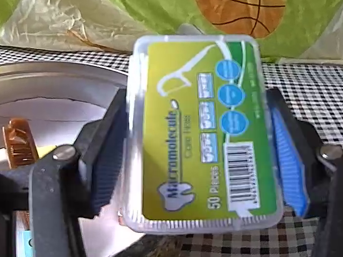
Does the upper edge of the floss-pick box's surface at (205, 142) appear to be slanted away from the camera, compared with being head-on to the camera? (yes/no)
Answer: Yes
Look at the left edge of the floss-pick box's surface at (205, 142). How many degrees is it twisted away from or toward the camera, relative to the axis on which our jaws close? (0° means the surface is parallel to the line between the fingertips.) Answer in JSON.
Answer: {"direction": "toward", "degrees": 1}
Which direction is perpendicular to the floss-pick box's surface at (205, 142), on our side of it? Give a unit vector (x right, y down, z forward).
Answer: (-0.04, -0.30, -0.95)
